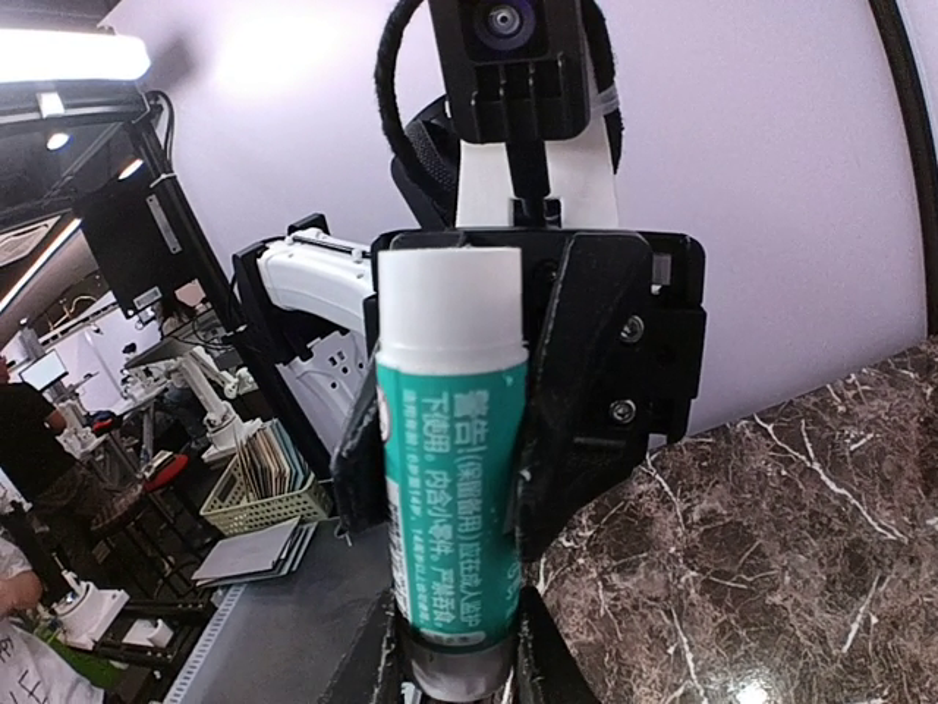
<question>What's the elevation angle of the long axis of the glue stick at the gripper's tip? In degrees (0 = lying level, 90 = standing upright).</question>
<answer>67 deg</answer>
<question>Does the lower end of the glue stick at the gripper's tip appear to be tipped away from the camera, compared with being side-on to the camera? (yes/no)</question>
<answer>yes</answer>
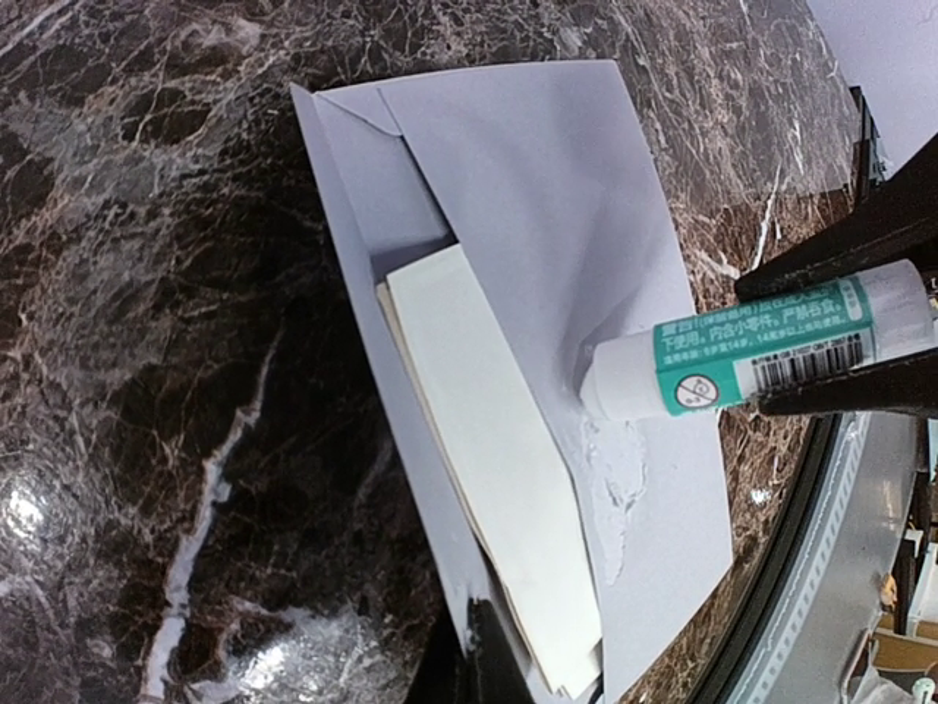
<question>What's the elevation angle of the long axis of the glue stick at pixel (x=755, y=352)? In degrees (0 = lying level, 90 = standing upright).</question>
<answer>66 deg</answer>
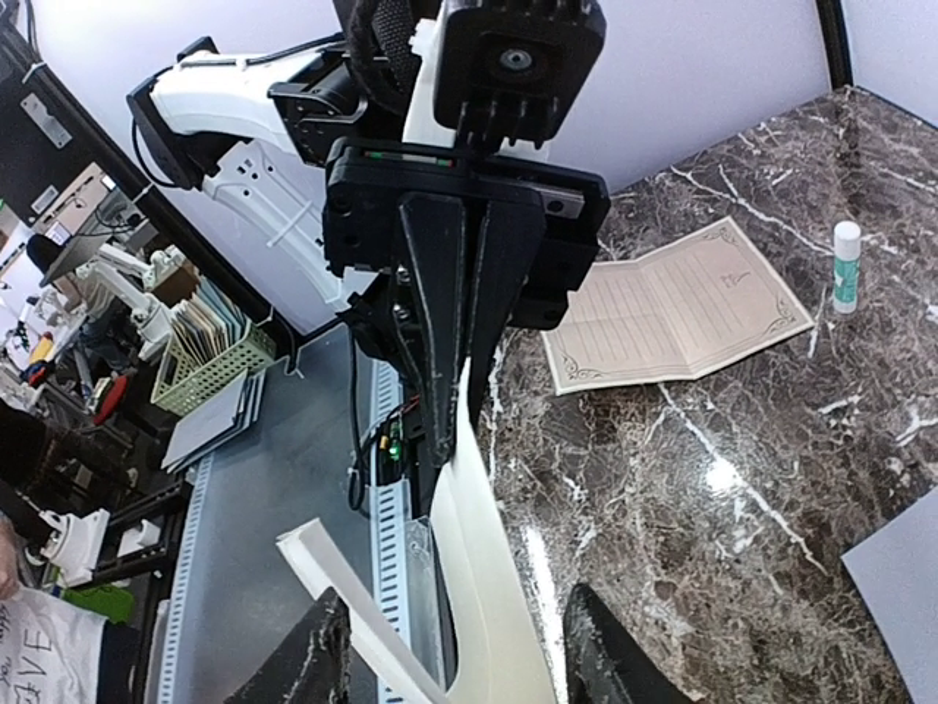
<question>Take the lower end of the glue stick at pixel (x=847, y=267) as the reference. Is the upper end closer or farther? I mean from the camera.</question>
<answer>closer</answer>
